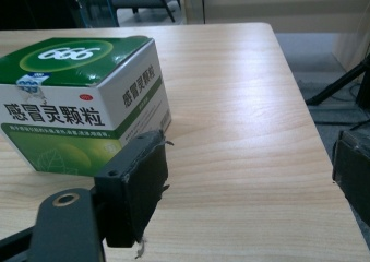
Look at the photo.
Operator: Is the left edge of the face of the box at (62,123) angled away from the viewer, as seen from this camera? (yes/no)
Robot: Yes.
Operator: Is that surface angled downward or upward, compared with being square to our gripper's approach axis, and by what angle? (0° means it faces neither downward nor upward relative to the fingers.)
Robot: 20° down.
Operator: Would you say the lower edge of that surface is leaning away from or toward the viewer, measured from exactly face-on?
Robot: Away.
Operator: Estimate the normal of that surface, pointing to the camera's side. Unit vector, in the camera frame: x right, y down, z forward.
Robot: x=-0.26, y=0.61, z=-0.75
